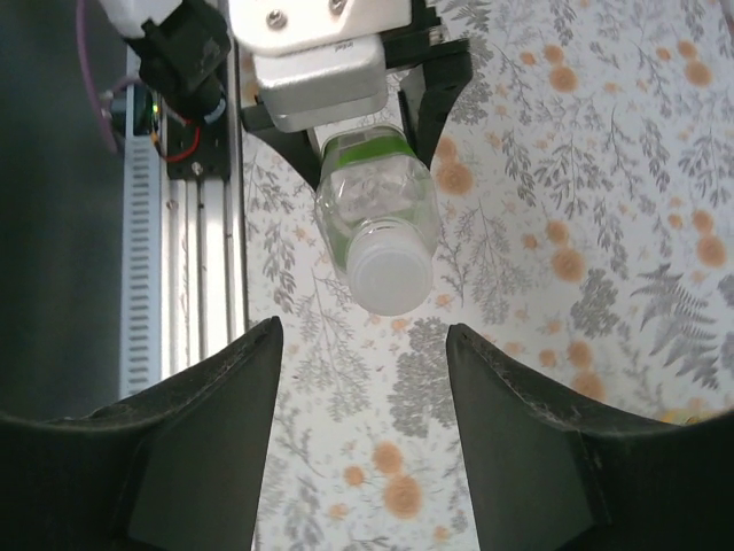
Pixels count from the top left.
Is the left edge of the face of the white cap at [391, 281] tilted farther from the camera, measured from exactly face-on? No.
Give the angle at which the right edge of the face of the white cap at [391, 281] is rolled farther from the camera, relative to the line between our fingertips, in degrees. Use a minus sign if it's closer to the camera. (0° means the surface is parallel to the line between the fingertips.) 6
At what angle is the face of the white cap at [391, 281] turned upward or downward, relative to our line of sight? Down by 25 deg.
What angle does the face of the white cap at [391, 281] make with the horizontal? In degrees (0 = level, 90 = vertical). 38 deg.
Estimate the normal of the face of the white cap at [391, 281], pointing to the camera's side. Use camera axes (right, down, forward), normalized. (0.09, 0.41, -0.91)
